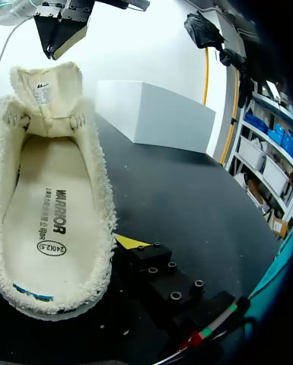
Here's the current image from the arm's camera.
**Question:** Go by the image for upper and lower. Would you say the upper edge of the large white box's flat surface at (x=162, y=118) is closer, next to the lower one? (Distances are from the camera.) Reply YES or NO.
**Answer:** YES

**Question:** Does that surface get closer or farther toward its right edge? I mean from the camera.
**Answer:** Farther.

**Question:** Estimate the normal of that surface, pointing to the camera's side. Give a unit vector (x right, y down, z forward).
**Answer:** x=0.44, y=0.58, z=-0.68

